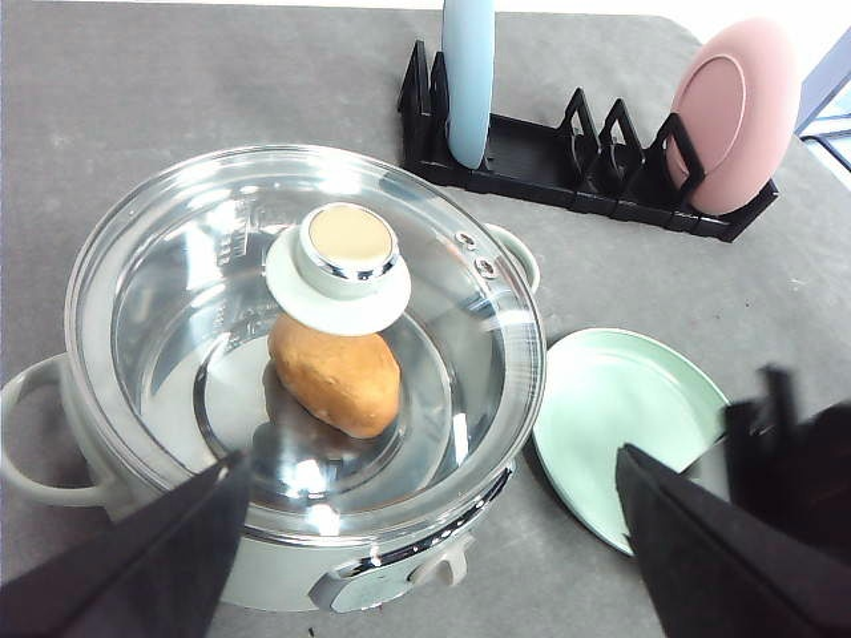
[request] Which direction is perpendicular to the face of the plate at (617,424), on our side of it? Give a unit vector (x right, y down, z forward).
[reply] x=0.28, y=-0.58, z=-0.77
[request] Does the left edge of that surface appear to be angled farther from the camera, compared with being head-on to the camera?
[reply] No.
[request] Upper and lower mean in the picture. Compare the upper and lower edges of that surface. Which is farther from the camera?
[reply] The upper edge.
